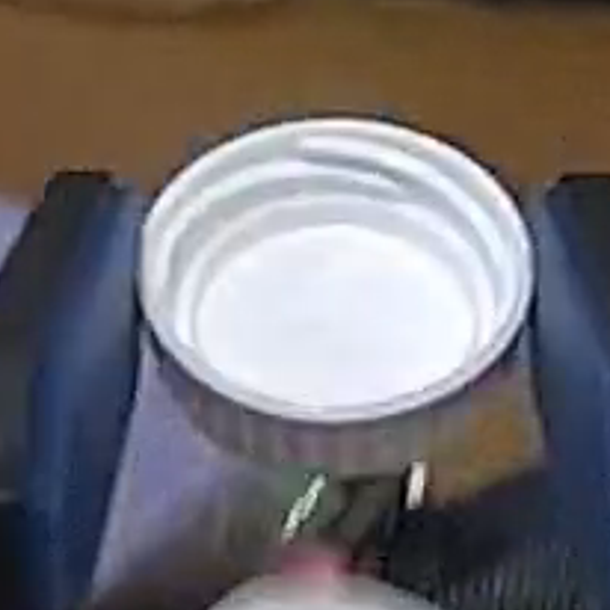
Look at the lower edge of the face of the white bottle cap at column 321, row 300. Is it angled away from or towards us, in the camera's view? Towards us.
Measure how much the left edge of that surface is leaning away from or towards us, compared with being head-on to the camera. 2° towards us.
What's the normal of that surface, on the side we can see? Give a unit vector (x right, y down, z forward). (0.03, -0.47, -0.88)
